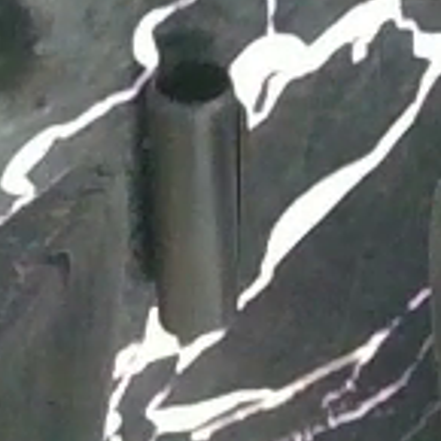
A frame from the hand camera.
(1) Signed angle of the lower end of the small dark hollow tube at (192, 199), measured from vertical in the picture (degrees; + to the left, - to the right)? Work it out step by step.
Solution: Ends: lower (199, 338); upper (186, 63)
Result: -3
